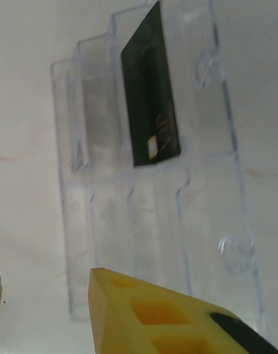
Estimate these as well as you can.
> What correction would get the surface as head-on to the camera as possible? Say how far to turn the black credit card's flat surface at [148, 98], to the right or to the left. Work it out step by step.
Normal (right, down, forward): (-0.92, 0.05, -0.40)
Result: turn it 65 degrees right
